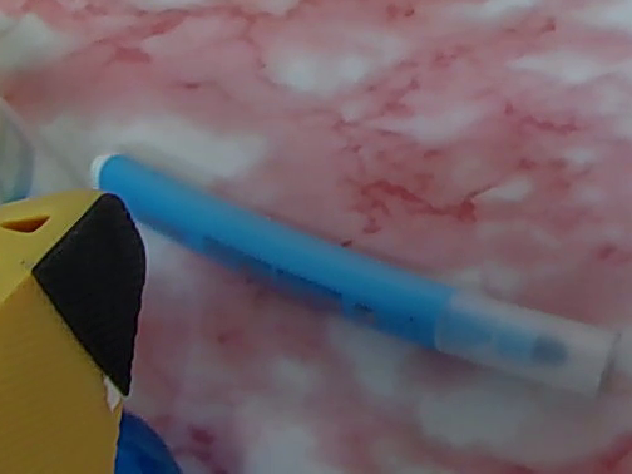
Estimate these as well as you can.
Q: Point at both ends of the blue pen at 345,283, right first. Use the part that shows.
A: 608,368 and 95,163
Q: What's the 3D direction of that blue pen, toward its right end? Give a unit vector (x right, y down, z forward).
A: [0.85, 0.34, -0.41]
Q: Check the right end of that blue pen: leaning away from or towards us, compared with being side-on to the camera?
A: Towards.
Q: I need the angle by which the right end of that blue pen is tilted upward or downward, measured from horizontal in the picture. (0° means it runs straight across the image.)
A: Down by 22°.
